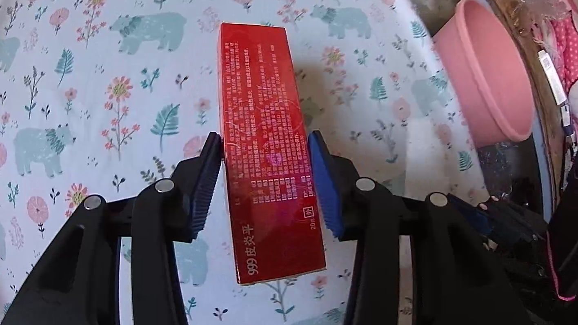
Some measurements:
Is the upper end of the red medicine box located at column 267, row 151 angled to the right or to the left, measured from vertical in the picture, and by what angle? left by 7 degrees
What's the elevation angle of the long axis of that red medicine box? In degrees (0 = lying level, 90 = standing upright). 8 degrees
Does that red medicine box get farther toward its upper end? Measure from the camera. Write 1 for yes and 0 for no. 1
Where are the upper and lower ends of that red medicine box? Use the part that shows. column 250, row 20 and column 284, row 280
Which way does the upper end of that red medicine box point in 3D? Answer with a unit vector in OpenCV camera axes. x=-0.16, y=-0.96, z=0.22
